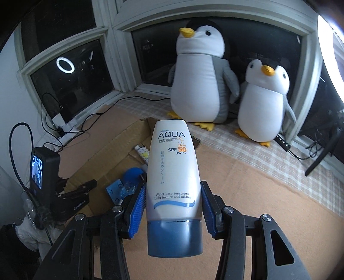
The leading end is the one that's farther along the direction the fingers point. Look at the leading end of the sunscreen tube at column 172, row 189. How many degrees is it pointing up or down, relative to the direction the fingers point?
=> 42° up.
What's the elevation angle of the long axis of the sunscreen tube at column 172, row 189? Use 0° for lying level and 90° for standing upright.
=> 8°.
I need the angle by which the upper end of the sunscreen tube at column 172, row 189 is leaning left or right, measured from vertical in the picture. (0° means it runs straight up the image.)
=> 2° left.
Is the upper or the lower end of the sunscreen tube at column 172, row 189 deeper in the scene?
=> Upper.
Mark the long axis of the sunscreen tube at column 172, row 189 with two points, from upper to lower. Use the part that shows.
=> column 170, row 119 and column 175, row 257
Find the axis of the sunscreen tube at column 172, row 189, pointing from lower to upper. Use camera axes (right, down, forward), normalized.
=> [-0.03, -0.79, 0.61]
